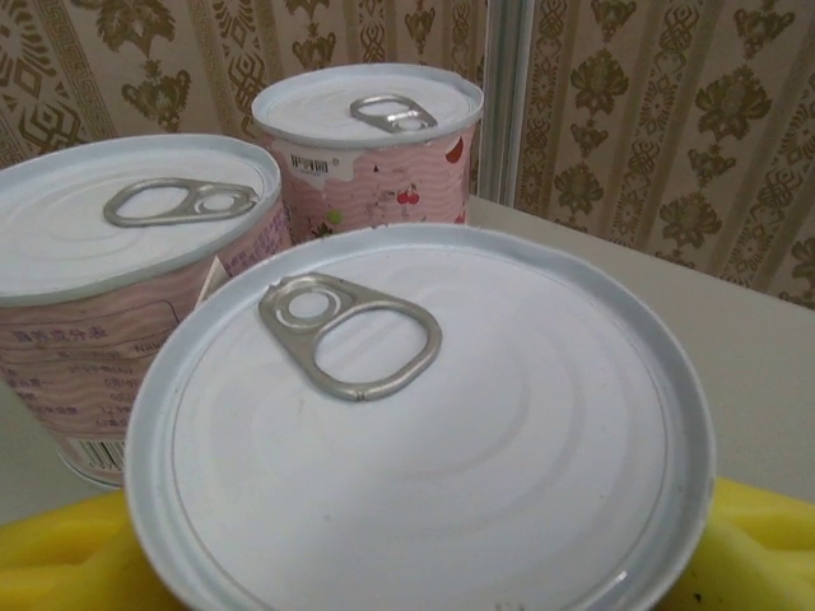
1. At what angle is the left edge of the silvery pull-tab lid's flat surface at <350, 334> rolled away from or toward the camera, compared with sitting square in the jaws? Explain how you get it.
Normal (right, down, forward): (0.00, -0.76, -0.65)
Line between the fingertips: (1.00, -0.02, -0.02)
Result: Toward by 1 degree.
